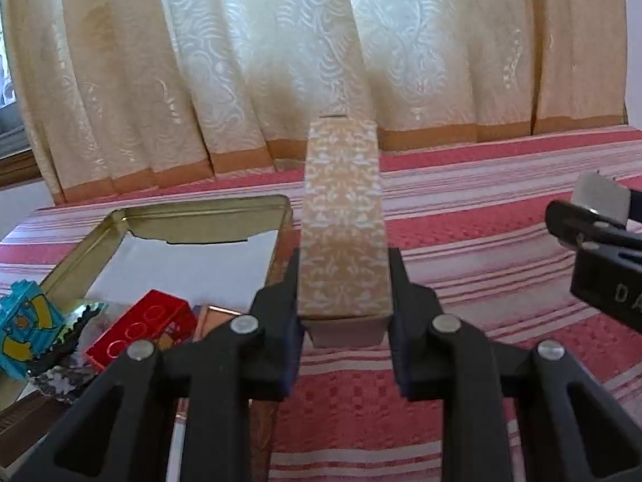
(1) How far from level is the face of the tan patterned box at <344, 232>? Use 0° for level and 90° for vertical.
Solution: 29°.
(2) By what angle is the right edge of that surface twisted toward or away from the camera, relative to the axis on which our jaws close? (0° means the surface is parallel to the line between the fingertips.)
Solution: 1° away from the camera.
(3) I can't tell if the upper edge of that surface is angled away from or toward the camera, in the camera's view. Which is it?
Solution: Away from the camera.
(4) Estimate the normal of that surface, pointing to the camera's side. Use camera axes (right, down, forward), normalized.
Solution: (-0.03, -0.46, -0.89)
